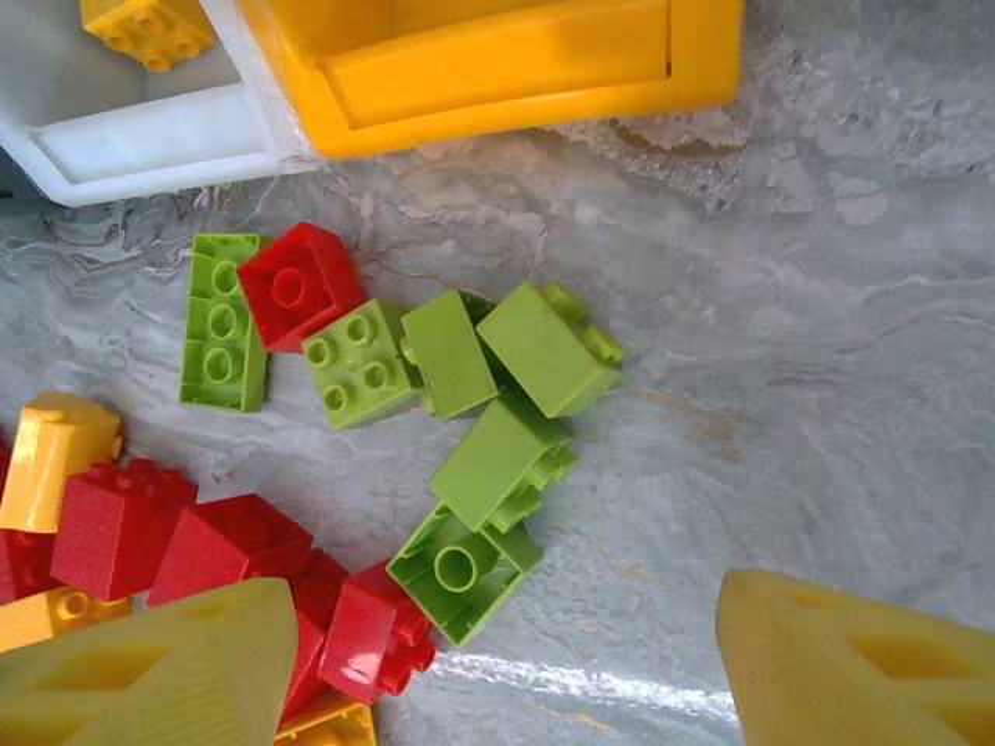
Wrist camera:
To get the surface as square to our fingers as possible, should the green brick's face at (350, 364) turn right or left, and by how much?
turn it 23° right

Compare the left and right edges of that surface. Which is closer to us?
right

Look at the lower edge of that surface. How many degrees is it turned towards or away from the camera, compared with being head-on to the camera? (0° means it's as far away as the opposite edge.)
4° towards

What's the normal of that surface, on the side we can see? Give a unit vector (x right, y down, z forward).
(-0.36, -0.04, -0.93)

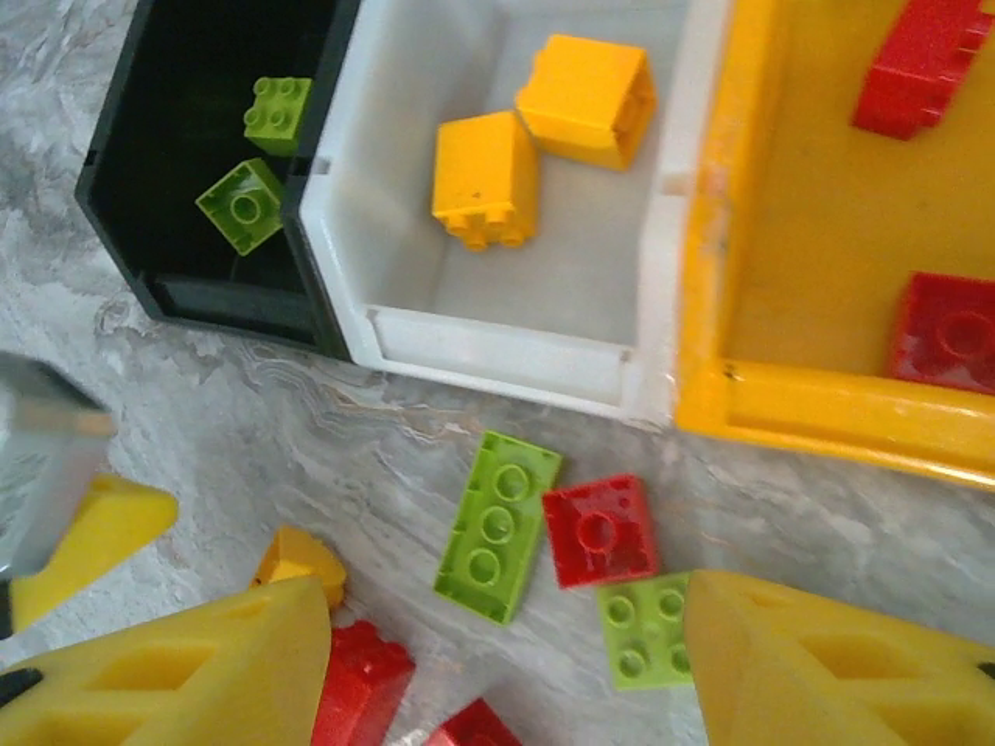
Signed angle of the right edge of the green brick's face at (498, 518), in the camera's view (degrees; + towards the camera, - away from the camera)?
23

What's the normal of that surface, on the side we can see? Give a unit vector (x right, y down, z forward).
(-0.39, -0.17, -0.90)

